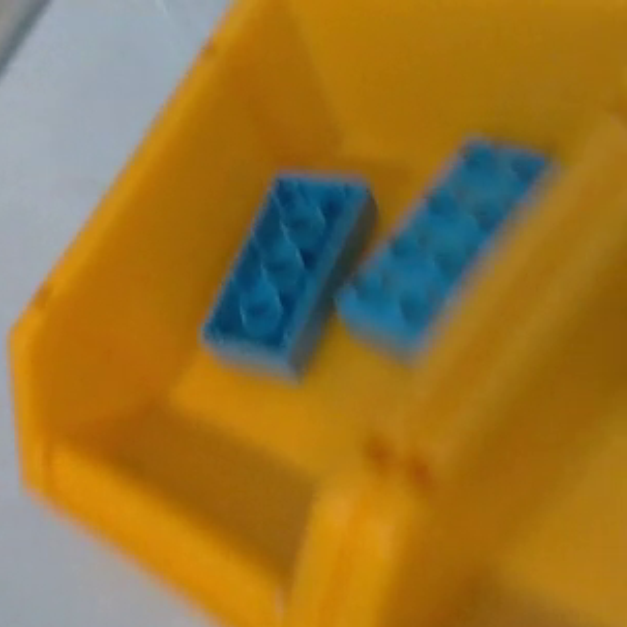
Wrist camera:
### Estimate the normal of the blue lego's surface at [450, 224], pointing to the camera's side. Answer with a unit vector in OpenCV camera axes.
x=-0.30, y=-0.51, z=-0.81

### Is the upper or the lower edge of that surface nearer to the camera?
lower

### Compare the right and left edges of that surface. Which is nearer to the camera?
right

